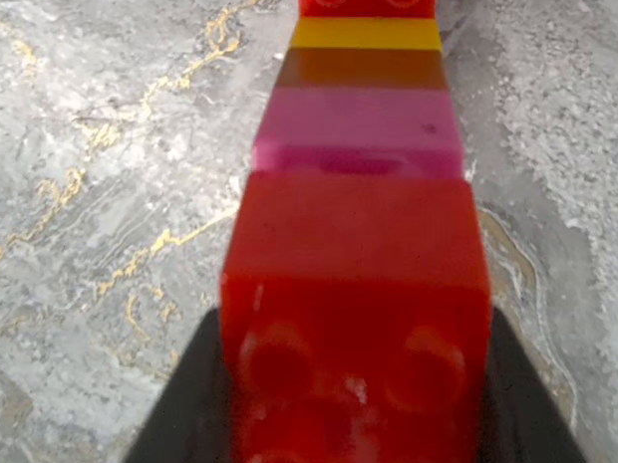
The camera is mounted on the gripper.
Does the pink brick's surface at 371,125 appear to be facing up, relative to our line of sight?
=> Yes.
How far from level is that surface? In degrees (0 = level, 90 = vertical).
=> 85 degrees.
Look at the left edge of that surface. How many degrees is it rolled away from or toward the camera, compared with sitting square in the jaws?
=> Toward the camera by 1 degree.
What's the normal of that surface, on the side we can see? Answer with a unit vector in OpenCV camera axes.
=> [-0.02, -0.77, -0.64]
